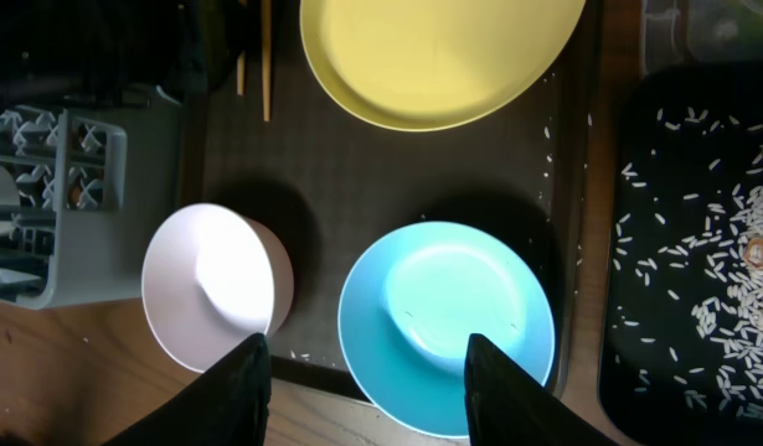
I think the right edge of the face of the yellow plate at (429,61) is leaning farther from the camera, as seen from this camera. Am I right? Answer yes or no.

no

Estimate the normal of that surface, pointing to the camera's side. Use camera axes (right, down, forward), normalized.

(-0.32, -0.01, -0.95)

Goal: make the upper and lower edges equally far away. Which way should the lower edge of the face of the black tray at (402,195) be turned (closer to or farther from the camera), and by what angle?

turn it farther from the camera by 4 deg

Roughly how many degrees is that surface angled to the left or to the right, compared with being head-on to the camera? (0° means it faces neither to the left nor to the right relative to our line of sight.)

to the left by 16 deg

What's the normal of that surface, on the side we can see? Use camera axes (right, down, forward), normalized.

(-0.32, -0.01, -0.95)

